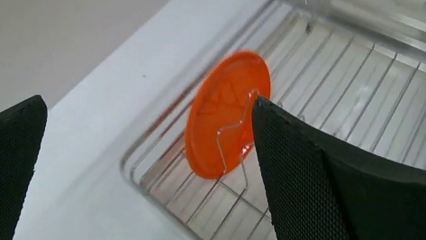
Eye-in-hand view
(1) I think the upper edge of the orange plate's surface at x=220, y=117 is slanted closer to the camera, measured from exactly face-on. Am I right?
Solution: Yes.
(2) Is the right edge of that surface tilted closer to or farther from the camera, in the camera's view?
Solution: Farther from the camera.
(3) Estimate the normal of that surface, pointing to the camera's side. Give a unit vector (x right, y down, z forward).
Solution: x=0.76, y=0.36, z=-0.55
